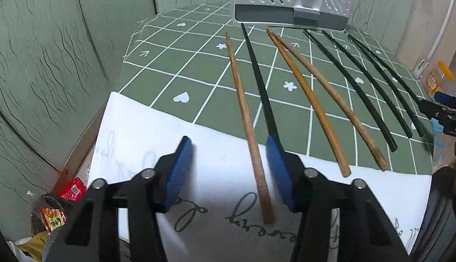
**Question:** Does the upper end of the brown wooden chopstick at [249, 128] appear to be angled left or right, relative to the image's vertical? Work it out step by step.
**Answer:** Ends: upper [225, 33]; lower [269, 223]
Result: Left.

